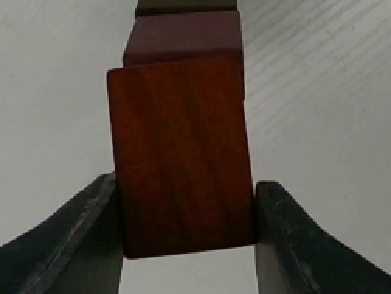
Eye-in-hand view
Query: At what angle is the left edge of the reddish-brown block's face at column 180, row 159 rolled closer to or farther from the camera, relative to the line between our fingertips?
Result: closer by 3 degrees
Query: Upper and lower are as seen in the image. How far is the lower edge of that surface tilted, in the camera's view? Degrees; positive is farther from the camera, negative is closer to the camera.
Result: 6
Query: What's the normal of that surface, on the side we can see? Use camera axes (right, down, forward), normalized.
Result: [0.01, 0.09, -1.00]
